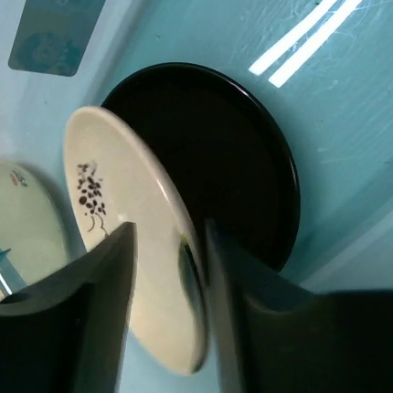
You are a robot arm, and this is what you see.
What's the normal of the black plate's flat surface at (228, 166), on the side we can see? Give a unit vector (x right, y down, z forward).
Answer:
x=-0.47, y=0.21, z=-0.86
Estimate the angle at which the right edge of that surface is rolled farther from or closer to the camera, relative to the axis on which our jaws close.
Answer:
closer by 30°
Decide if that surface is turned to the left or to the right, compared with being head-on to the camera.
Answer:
left
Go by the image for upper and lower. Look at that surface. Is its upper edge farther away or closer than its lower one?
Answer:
closer
